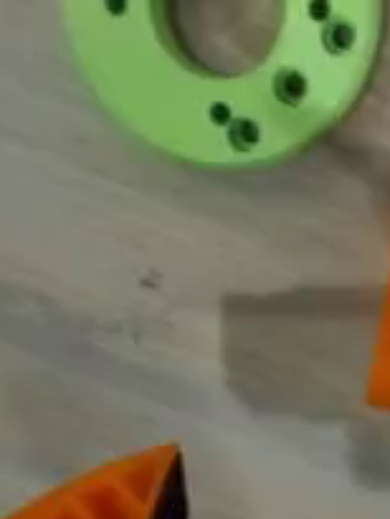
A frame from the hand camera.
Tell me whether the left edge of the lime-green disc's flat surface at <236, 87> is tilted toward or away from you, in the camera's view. Away.
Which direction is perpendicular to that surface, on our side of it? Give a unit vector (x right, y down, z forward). x=-0.26, y=0.19, z=-0.95
